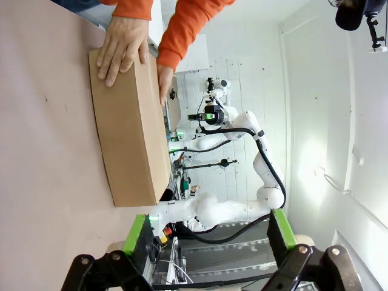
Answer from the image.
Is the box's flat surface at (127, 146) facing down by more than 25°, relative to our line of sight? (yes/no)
no
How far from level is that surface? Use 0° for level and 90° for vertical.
90°
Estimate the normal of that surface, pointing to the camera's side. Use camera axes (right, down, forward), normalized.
[-0.05, 0.26, -0.96]
